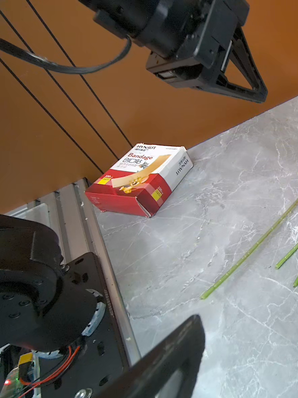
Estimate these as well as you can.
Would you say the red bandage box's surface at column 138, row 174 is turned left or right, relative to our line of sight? left
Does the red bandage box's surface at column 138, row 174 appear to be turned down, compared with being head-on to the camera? no
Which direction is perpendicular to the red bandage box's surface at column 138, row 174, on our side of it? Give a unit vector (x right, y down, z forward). [-0.47, -0.69, -0.56]
